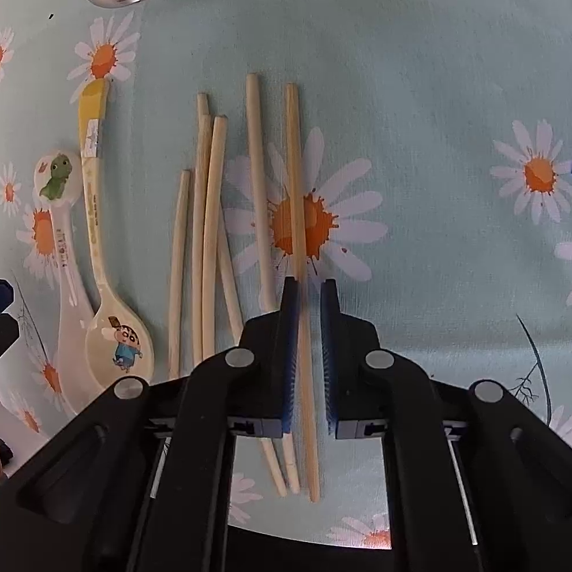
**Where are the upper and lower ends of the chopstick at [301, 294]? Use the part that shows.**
[291, 82] and [314, 502]

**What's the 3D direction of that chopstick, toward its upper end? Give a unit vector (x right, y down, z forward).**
x=-0.06, y=-0.96, z=-0.26

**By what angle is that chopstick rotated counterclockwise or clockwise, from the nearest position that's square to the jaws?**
3° counterclockwise.

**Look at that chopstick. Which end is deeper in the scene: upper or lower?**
Lower.

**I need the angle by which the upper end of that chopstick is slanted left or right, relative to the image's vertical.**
3° left.

